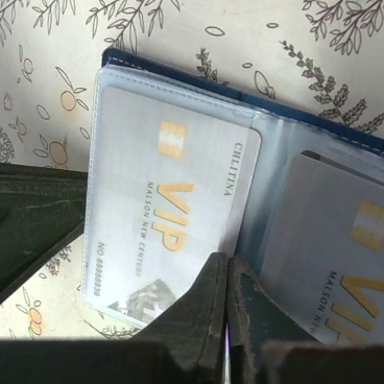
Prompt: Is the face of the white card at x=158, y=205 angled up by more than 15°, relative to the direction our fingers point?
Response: yes

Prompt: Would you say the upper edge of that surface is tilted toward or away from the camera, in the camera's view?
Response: toward

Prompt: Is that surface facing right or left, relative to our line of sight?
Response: left

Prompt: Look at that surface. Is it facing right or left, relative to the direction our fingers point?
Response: left

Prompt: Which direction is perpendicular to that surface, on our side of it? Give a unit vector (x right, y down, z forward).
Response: [-0.45, 0.26, -0.85]

